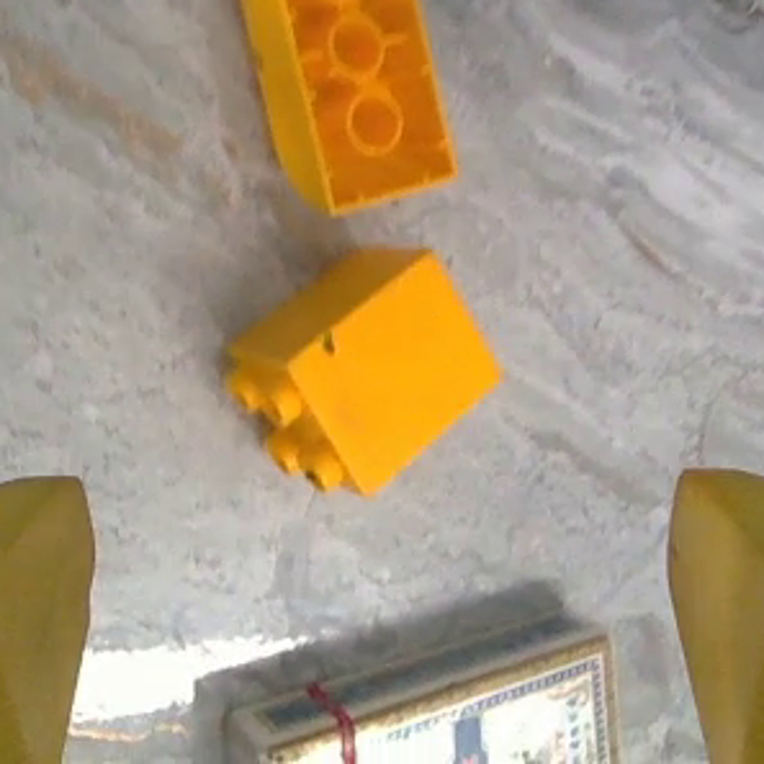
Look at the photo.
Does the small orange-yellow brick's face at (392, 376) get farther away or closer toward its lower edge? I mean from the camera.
Farther away.
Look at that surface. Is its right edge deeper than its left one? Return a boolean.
True
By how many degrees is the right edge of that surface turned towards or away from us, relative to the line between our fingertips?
26 degrees away.
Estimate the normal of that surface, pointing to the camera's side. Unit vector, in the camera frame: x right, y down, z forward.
(0.45, 0.14, -0.88)
